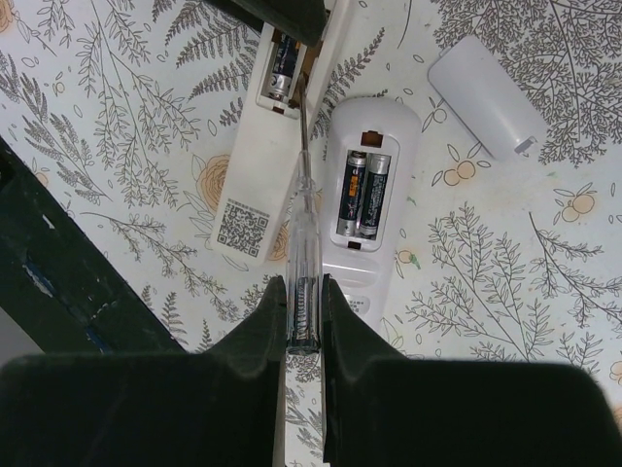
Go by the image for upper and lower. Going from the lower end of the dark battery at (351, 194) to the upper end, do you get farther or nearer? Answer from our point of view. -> Nearer
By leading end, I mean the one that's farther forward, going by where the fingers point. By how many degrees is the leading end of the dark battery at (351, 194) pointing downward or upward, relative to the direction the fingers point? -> 62 degrees up
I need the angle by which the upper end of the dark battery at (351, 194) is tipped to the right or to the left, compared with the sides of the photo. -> 9 degrees right
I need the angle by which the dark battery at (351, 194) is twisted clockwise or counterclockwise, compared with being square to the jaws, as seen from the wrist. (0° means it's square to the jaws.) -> 8 degrees CW
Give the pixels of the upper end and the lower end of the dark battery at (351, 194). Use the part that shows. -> (358, 151) and (344, 235)
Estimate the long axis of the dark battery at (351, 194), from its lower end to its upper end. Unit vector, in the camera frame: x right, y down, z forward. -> (0.12, -0.92, -0.37)
